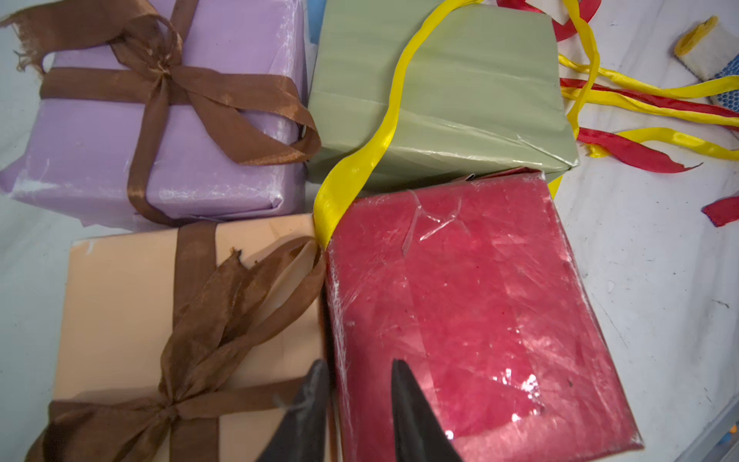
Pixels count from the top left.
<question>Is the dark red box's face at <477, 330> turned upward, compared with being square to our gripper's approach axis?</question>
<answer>Yes</answer>
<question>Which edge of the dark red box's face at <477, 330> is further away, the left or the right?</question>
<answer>The right edge</answer>
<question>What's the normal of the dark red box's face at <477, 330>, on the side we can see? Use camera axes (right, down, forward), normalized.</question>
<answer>(0.08, -0.25, -0.96)</answer>
